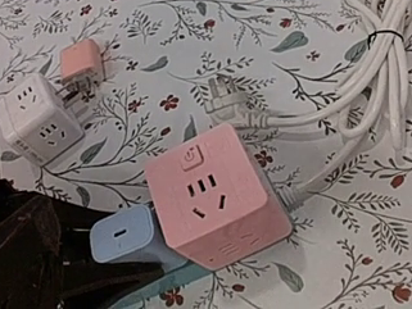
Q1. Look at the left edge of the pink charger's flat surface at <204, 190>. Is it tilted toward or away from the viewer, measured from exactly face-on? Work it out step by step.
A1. Normal (right, down, forward): [-0.33, -0.40, -0.86]
Result: Away.

